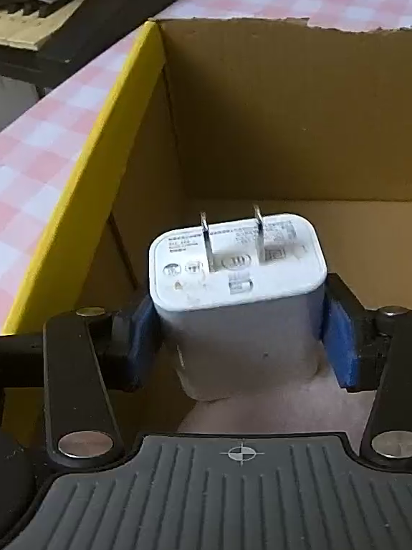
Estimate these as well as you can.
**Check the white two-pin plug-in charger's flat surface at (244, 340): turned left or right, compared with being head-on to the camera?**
Right.

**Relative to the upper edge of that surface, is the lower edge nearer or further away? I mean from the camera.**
Further away.

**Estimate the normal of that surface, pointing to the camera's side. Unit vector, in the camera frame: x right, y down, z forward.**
x=0.09, y=0.75, z=-0.66

